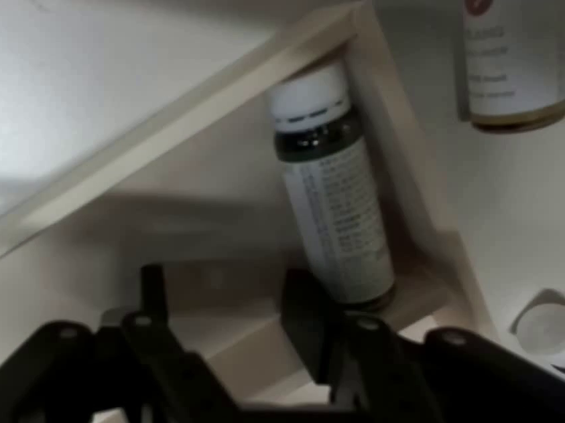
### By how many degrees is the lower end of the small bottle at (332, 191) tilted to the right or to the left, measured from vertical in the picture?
Right by 15°.

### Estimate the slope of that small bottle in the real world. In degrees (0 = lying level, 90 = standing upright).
2°.

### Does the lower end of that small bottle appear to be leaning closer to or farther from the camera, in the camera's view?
Farther.

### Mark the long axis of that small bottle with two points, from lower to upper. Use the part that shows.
(364, 311) and (300, 71)

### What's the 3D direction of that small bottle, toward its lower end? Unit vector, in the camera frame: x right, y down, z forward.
(0.27, 0.85, 0.45)

